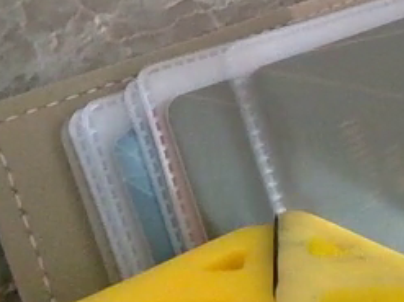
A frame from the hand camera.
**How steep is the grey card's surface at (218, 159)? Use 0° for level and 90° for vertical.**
2 deg

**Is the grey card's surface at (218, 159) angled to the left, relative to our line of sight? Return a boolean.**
False

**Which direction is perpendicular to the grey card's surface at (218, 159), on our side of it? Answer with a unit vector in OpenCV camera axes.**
(0.35, -0.05, -0.94)

